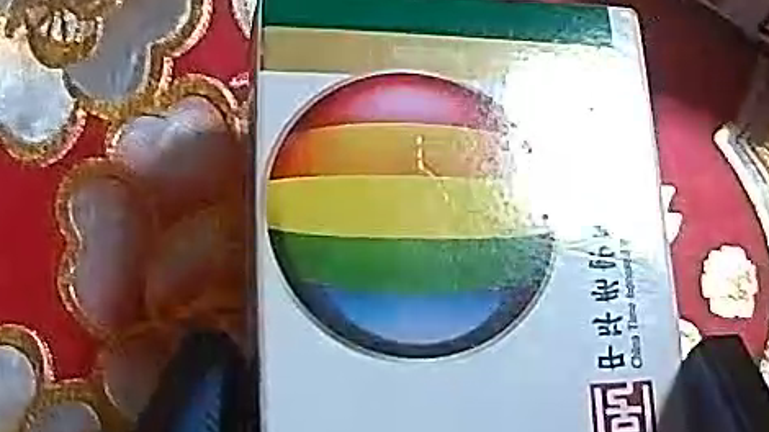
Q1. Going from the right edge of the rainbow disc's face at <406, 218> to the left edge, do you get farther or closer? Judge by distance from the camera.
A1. Closer

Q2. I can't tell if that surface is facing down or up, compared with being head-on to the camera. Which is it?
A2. Up

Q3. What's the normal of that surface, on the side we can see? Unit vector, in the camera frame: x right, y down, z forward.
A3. [0.18, -0.26, -0.95]

